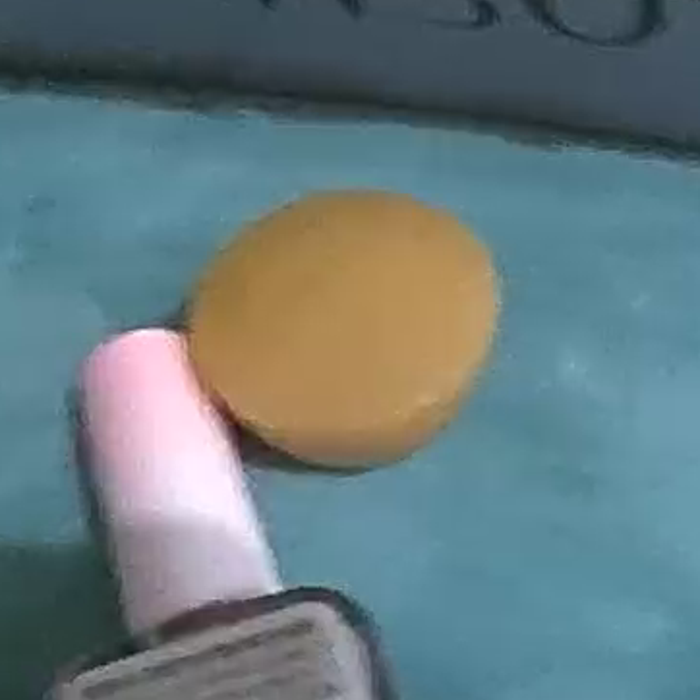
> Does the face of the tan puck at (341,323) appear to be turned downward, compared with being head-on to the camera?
No.
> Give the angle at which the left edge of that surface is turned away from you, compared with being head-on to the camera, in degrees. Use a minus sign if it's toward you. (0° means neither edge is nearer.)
12
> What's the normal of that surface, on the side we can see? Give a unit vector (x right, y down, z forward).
x=-0.17, y=-0.55, z=-0.82
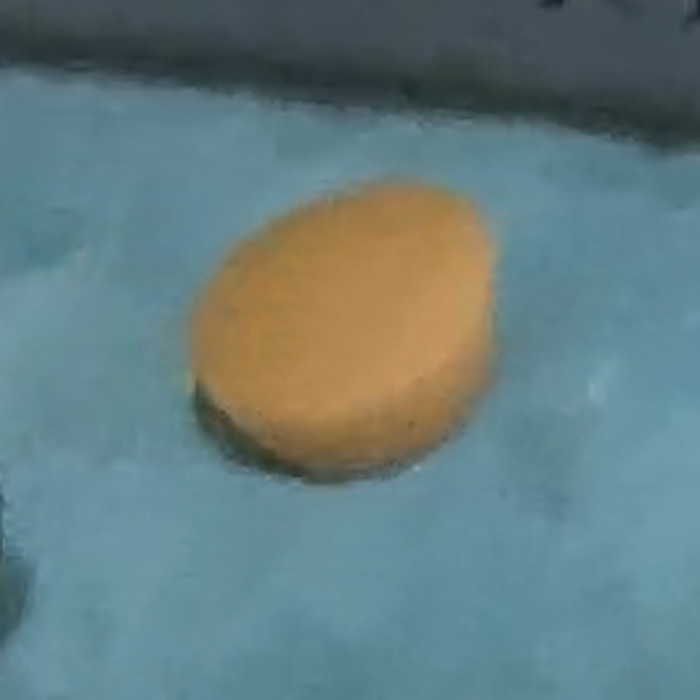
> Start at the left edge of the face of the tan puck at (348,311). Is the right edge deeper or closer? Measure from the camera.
Closer.
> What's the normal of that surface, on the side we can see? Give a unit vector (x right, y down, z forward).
x=-0.37, y=-0.65, z=-0.67
